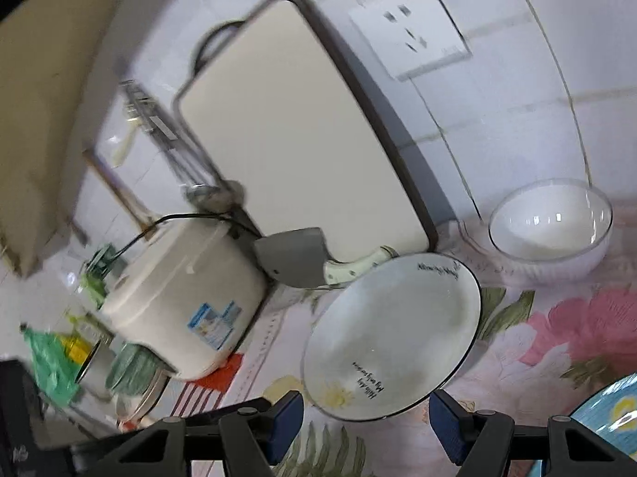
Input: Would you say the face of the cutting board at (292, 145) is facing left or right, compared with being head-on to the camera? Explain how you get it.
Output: Normal (right, down, forward): [-0.50, 0.57, -0.66]
Result: Left.
